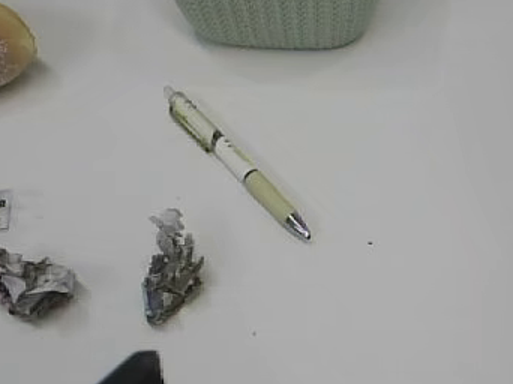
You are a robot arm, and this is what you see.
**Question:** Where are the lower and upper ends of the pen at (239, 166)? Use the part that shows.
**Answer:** (311, 239) and (164, 89)

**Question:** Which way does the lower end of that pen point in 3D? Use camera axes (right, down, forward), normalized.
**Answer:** (0.57, 0.60, -0.56)

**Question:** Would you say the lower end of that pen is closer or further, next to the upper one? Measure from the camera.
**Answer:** Closer

